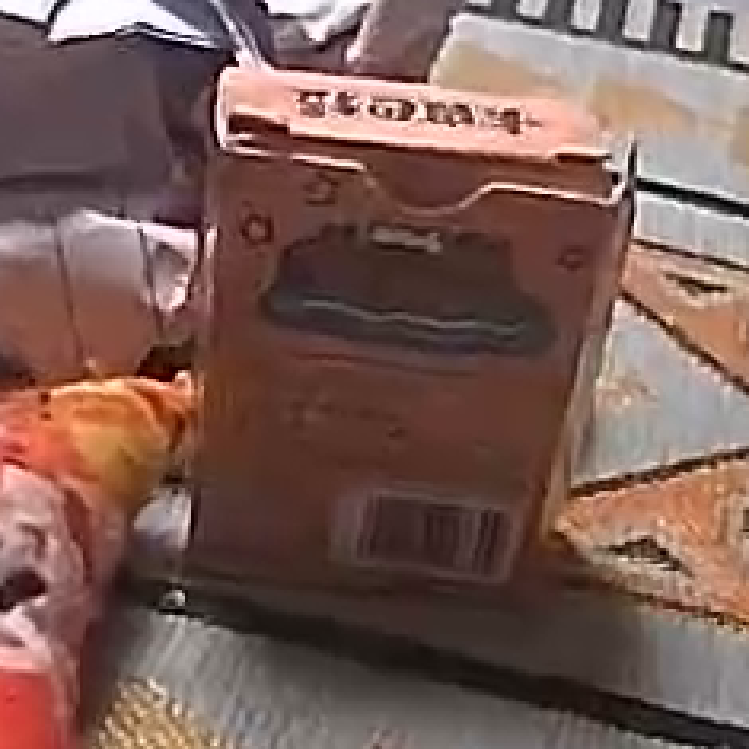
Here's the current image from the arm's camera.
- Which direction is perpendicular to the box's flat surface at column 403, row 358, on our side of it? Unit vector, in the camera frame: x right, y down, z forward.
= [0.00, 0.55, -0.84]
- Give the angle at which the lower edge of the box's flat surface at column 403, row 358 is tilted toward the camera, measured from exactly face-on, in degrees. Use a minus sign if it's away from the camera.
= -33
